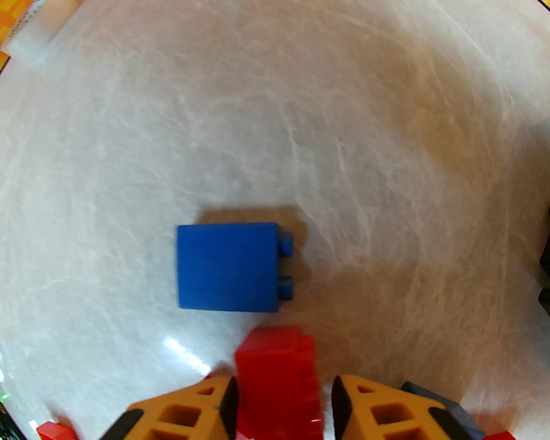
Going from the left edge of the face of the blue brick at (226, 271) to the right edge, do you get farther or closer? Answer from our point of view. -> closer
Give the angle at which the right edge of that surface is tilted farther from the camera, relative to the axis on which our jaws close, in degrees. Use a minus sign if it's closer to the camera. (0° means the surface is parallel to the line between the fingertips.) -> -7
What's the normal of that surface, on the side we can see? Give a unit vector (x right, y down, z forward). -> x=-0.14, y=-0.12, z=-0.98
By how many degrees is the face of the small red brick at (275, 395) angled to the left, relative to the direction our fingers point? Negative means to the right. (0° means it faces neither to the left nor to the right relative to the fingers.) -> 4
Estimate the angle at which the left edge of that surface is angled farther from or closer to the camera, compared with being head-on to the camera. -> 5° farther from the camera
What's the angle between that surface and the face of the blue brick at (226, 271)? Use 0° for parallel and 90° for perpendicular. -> 5°
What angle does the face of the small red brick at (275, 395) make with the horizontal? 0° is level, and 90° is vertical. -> 3°
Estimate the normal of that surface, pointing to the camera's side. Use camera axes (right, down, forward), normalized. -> x=-0.07, y=-0.07, z=-0.99
